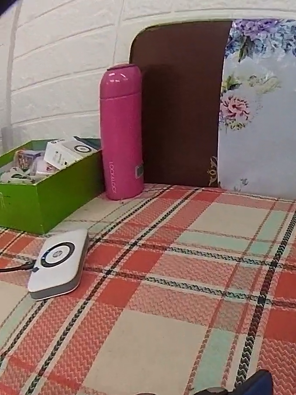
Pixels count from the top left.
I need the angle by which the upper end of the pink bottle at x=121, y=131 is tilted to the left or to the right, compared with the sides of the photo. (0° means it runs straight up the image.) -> left by 1 degree
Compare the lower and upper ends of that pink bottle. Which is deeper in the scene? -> lower
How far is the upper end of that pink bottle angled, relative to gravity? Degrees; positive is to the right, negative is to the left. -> 1
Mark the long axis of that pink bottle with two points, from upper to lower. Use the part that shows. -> x=122, y=64 and x=125, y=198
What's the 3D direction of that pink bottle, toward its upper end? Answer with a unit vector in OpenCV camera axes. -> [-0.12, -0.91, -0.39]
